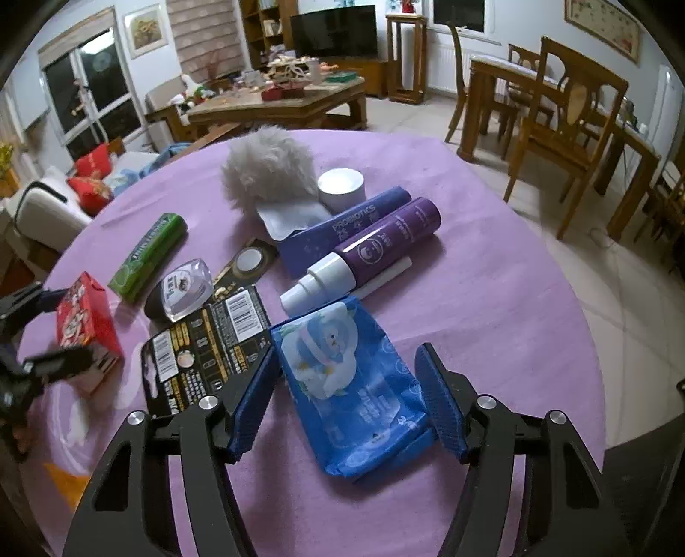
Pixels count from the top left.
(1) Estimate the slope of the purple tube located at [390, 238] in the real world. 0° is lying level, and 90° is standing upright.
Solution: 3 degrees
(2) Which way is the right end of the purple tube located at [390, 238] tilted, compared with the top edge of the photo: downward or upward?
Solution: upward
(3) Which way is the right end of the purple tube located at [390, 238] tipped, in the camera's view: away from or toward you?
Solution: away from me
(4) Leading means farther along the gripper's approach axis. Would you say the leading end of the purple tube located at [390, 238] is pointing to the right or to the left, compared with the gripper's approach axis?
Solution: to the right
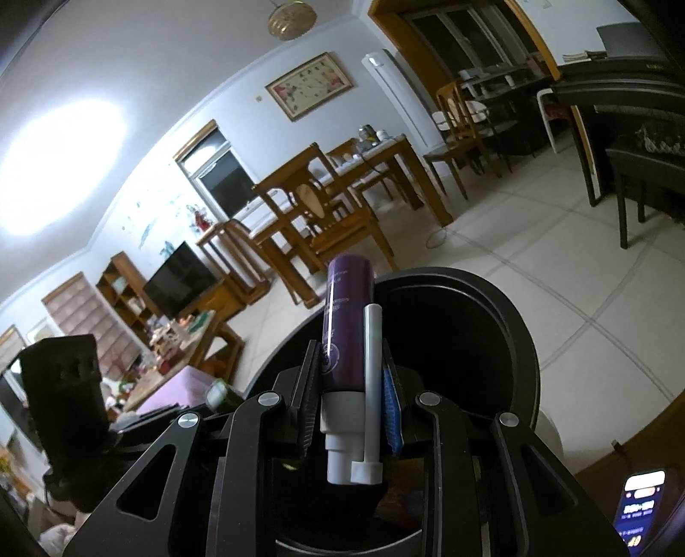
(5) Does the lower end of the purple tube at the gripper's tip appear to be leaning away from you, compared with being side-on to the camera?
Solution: no
